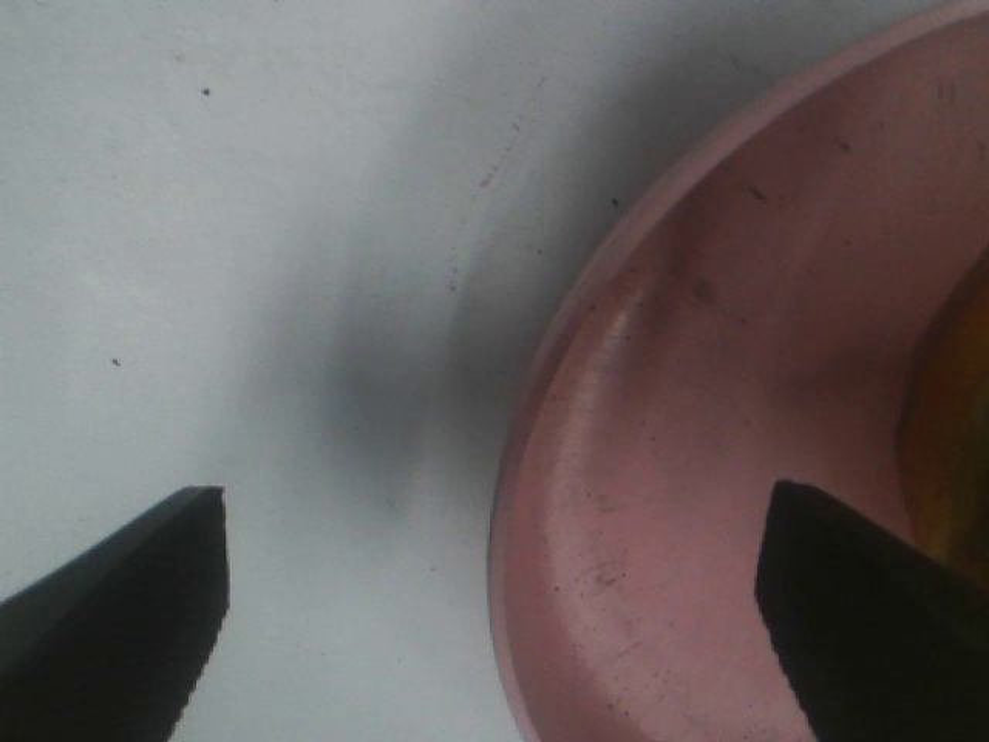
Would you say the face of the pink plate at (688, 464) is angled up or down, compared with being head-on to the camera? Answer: Down.
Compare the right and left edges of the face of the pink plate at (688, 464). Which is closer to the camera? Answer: Left.
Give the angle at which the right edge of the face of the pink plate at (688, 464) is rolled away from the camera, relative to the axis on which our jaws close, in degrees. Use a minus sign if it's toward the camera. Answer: 6
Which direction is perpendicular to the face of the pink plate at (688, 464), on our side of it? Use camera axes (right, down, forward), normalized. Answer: [0.12, 0.29, -0.95]
